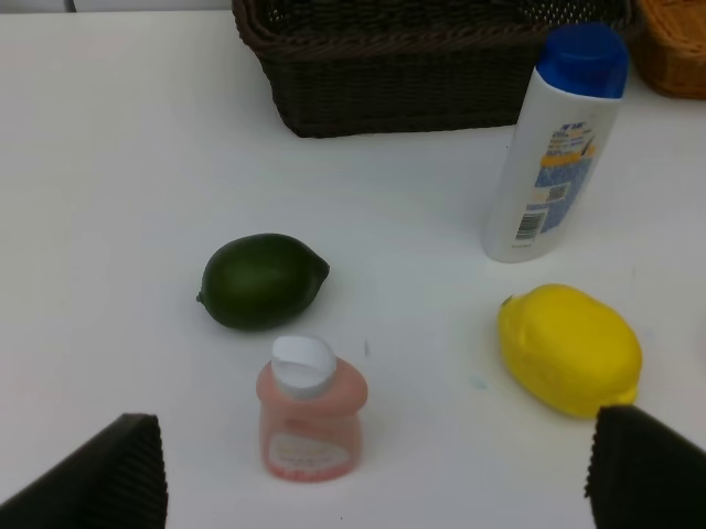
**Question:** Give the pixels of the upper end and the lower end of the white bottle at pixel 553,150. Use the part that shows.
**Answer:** 600,23 and 511,264

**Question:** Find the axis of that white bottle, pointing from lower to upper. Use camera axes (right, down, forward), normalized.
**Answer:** x=0.02, y=-0.59, z=-0.81

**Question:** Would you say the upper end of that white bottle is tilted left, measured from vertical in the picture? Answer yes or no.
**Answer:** no

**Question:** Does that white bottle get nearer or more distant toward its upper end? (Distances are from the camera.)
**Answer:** nearer

